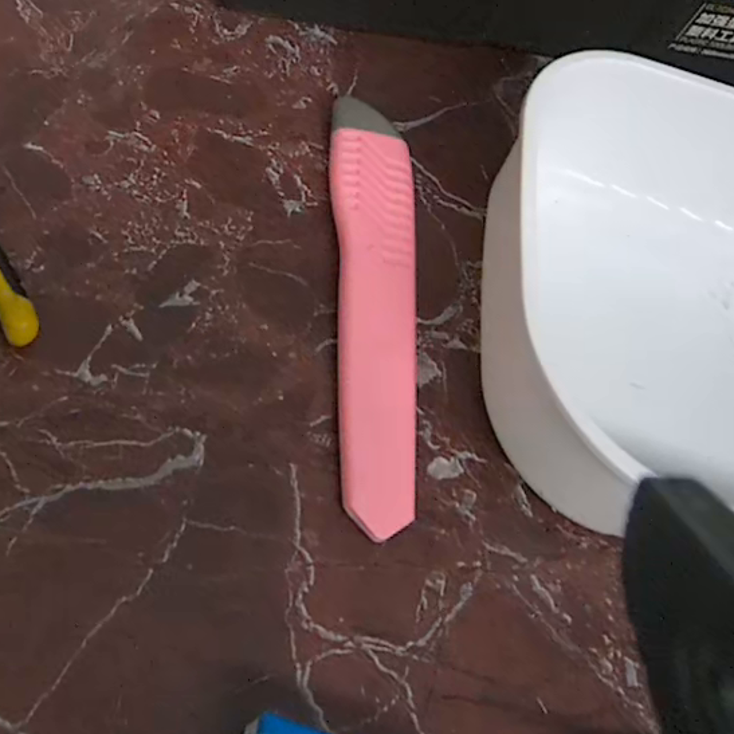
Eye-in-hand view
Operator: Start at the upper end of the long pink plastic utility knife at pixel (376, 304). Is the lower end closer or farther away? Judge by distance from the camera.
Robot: Closer.
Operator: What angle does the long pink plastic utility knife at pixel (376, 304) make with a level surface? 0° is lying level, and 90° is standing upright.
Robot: 4 degrees.
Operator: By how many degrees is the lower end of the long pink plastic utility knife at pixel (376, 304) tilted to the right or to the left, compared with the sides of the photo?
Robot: 0 degrees.
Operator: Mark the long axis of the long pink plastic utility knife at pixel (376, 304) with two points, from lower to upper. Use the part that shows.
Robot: (378, 540) and (374, 95)
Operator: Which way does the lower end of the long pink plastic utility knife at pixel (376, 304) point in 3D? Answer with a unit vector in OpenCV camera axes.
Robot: (-0.03, 0.94, -0.34)
